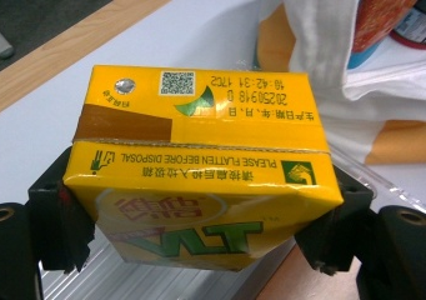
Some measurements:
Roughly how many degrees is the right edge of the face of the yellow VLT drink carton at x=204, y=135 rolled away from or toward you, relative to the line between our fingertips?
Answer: toward by 2°
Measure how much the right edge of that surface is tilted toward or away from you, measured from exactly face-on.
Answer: away by 7°
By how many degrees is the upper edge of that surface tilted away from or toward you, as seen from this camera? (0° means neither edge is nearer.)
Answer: away by 30°
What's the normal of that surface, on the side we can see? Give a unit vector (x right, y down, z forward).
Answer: [0.14, -0.45, -0.88]
